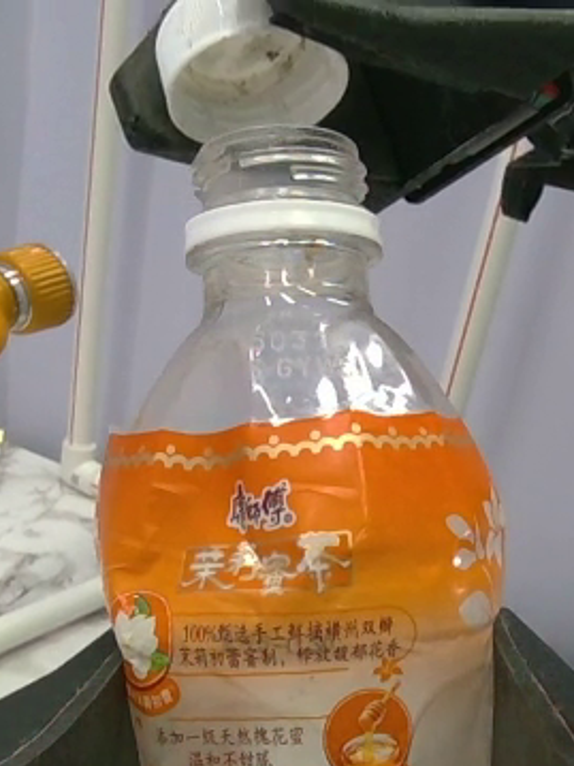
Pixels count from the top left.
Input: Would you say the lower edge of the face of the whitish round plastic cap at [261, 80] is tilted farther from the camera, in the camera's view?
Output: Yes
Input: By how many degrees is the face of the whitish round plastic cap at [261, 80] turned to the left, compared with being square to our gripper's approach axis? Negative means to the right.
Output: -21
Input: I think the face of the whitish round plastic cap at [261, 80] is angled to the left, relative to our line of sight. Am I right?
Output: No
